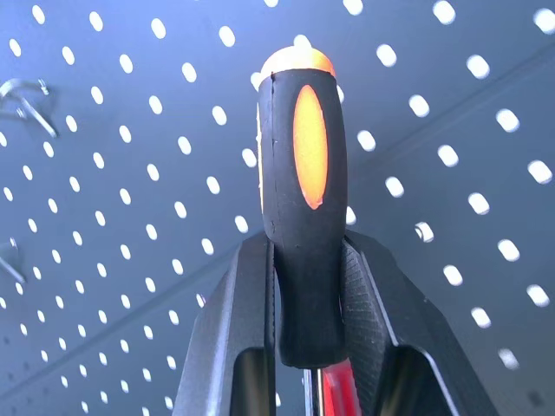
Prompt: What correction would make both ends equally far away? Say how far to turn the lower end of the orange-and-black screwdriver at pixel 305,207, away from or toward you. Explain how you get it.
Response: Ends: lower 311,368; upper 298,46
Axis, upper to lower (right, down, forward): (0.04, 1.00, 0.04)
Result: Turn it toward me by 3°

